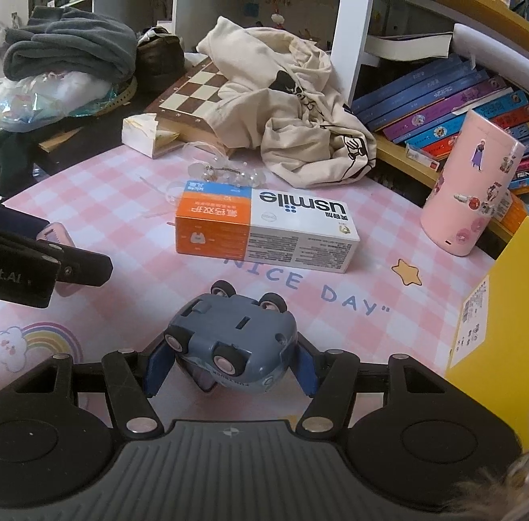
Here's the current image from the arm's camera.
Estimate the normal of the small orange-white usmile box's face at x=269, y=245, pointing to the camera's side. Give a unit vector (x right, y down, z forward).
(0.01, 0.70, -0.72)
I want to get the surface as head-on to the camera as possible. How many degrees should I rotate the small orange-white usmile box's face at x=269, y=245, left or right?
Turn it 2 degrees left.
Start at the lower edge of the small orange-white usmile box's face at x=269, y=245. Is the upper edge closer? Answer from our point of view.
Yep.
